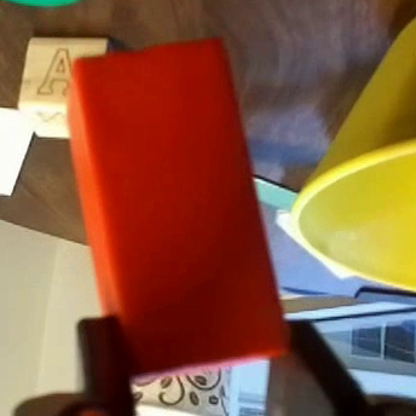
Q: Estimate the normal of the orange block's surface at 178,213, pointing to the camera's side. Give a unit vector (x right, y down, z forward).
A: x=0.21, y=-0.27, z=-0.94
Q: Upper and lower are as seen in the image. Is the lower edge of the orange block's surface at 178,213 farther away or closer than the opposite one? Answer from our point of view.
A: Closer.
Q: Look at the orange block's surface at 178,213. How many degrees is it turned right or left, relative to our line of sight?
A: 11 degrees right.
